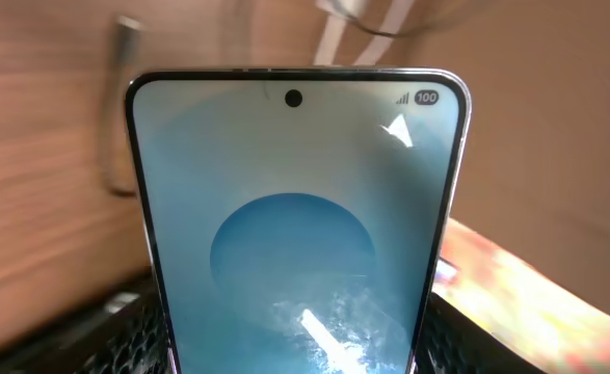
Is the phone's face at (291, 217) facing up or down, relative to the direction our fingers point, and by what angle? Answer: Up by 4°
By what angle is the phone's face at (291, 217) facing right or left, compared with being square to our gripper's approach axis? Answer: Left by 1°
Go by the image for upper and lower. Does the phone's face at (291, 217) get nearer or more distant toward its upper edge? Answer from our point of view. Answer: Nearer
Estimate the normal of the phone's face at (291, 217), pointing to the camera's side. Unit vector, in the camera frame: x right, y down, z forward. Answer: x=0.01, y=0.37, z=-0.93
